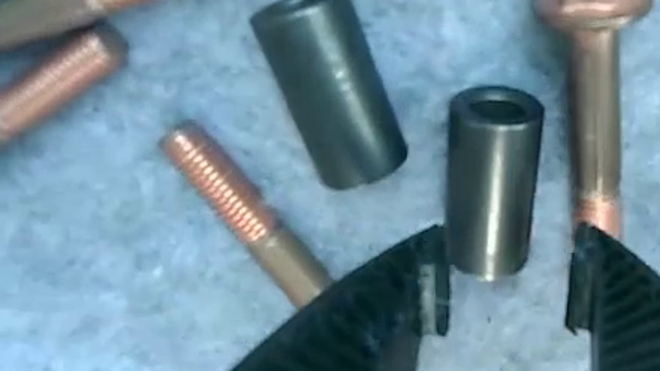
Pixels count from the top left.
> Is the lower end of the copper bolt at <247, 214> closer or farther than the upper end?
farther
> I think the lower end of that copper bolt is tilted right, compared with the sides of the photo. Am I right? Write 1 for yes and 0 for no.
1
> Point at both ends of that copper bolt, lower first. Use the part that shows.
<315, 297> and <175, 127>
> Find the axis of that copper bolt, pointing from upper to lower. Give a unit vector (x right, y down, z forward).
x=0.58, y=0.78, z=0.25
